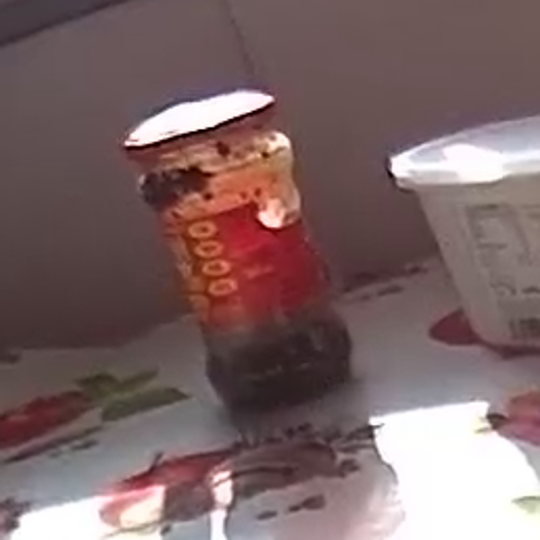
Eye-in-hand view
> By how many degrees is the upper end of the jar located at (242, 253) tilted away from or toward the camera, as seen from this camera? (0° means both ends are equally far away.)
13 deg toward
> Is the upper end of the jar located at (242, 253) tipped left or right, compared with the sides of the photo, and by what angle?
18 deg left
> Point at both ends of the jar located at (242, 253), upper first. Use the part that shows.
(192, 100) and (291, 408)
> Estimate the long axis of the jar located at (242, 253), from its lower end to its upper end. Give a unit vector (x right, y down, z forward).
[-0.27, -0.93, -0.24]
